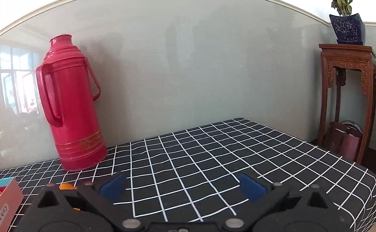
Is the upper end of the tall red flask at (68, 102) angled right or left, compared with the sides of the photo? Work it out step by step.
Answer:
Ends: upper (59, 35); lower (88, 167)
Result: left
